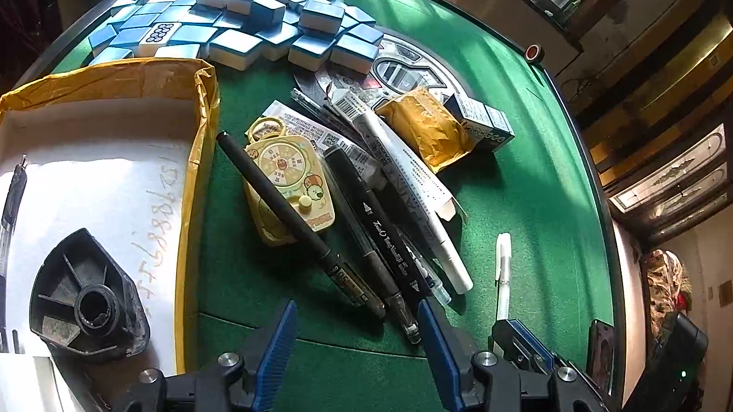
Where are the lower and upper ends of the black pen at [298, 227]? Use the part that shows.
[382, 318] and [219, 132]

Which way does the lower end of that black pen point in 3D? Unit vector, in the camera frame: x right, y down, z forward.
(0.63, 0.76, 0.16)

